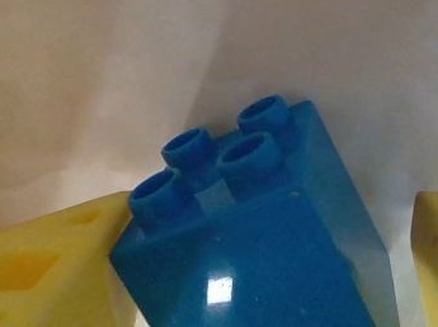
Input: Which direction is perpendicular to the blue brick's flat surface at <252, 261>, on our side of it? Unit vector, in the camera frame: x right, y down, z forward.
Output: (-0.19, 0.45, -0.87)
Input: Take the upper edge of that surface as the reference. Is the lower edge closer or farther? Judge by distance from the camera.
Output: farther
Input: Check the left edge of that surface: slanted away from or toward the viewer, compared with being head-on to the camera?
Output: away from the viewer
